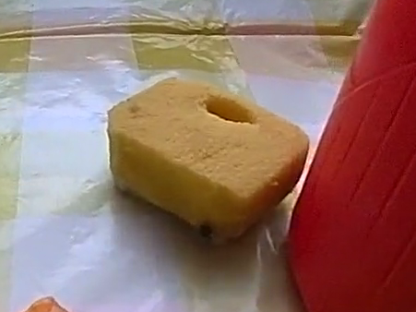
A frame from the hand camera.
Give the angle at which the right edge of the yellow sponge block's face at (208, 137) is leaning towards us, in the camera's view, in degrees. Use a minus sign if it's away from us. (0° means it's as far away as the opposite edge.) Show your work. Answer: Normal (right, down, forward): (0.07, -0.77, -0.64)
Result: -6
